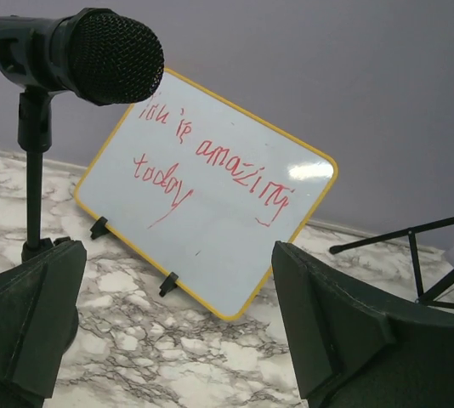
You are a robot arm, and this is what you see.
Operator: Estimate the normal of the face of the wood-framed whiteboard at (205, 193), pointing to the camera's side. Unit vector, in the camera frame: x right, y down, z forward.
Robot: (-0.17, -0.17, -0.97)
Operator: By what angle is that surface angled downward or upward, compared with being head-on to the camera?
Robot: 12° up.
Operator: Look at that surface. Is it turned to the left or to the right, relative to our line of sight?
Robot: Left.
